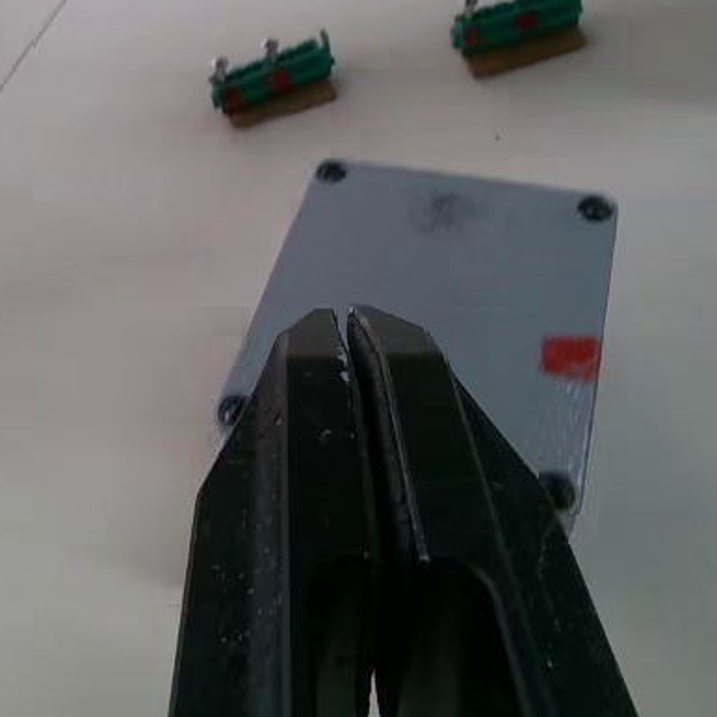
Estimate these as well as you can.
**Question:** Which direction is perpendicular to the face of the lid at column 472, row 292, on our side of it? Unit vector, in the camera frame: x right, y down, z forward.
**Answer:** (-0.08, -0.48, -0.87)

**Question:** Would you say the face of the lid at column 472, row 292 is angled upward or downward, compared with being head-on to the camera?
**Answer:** Upward

